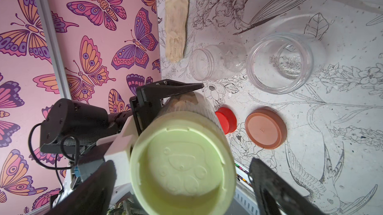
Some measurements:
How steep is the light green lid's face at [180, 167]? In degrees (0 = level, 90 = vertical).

45°

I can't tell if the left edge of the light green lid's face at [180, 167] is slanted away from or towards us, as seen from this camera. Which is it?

away

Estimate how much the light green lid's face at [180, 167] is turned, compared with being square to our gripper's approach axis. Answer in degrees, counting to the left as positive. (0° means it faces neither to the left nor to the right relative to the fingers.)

8

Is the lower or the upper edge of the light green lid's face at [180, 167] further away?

lower

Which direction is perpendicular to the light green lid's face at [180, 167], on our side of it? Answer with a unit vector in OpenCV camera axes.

x=-0.08, y=0.25, z=-0.96

